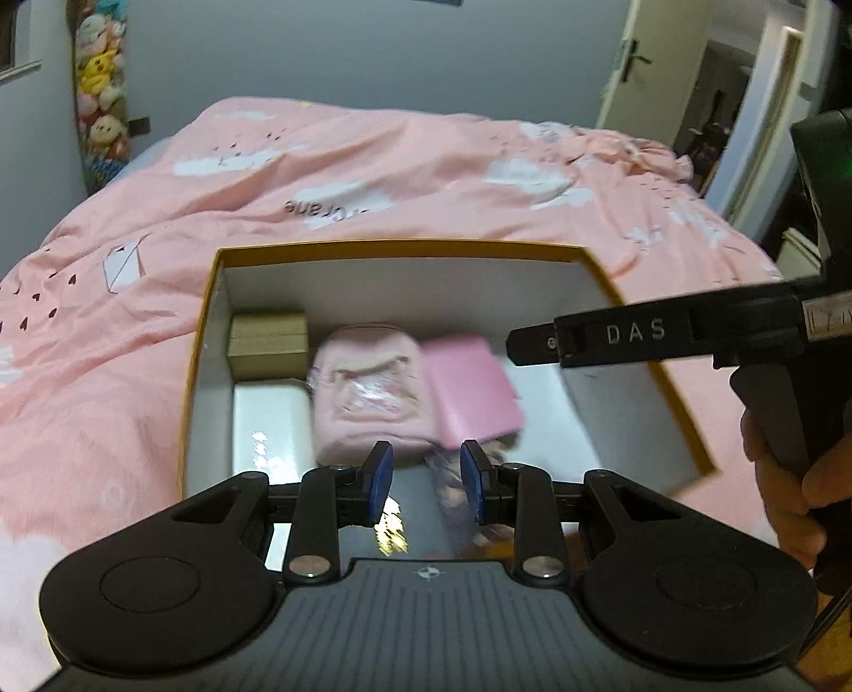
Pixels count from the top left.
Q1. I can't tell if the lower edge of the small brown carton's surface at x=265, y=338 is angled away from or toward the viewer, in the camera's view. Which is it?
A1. toward the viewer

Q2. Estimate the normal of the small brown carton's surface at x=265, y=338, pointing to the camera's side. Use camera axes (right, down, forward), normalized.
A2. (0.21, -0.61, -0.76)

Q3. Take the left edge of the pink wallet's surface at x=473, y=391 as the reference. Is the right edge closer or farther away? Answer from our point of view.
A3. farther away

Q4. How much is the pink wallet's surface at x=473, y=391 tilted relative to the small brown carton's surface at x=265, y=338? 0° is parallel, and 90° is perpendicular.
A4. 4 degrees

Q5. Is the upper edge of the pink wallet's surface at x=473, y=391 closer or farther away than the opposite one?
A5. farther away

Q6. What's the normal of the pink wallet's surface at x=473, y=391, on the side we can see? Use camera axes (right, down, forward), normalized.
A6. (0.15, -0.61, -0.78)

